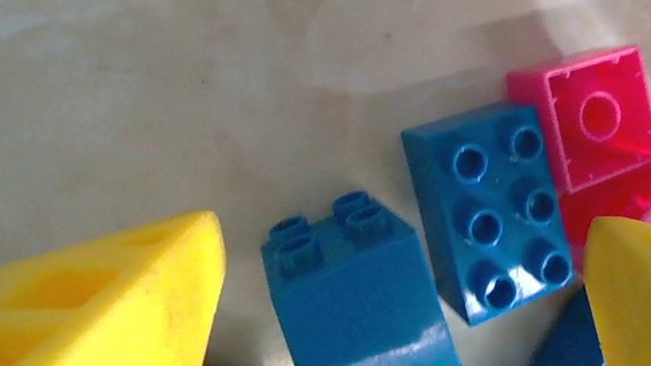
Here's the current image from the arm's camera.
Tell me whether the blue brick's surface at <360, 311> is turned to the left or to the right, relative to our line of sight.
To the right
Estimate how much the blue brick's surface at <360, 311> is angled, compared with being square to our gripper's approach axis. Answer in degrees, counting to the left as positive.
-19
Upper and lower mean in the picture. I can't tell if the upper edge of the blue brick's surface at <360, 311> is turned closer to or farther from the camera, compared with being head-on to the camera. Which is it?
Closer to the camera
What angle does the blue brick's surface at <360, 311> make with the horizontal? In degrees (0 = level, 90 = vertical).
2 degrees
